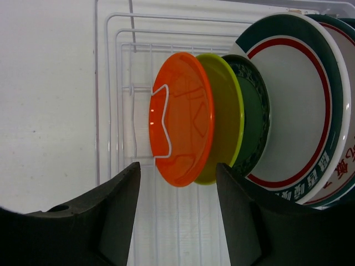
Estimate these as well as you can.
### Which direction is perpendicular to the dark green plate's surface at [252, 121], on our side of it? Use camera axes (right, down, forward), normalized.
(-0.85, -0.03, -0.52)

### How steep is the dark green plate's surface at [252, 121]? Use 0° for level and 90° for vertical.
67°

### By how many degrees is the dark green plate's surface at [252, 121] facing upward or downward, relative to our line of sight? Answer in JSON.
{"direction": "up", "degrees": 5}

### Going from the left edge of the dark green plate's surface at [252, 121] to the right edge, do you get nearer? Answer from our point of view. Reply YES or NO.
YES

